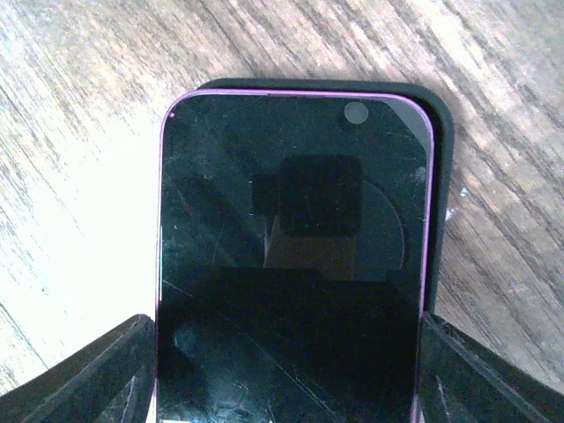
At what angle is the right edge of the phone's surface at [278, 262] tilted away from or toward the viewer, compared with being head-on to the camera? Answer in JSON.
{"direction": "toward", "degrees": 4}
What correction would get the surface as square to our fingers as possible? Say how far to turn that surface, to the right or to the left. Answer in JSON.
{"turn": "right", "degrees": 3}
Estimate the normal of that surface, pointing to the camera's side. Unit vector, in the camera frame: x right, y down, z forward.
[-0.05, 0.05, -1.00]
